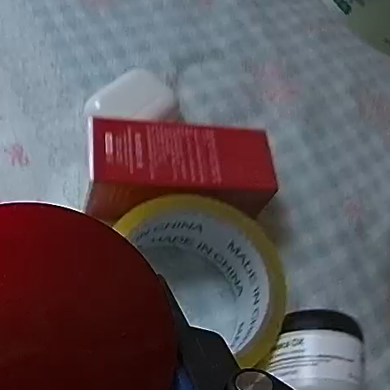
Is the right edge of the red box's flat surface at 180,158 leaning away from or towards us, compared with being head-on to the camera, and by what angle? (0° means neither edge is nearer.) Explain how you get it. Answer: Normal (right, down, forward): (0.33, -0.47, -0.82)
Result: 21° away
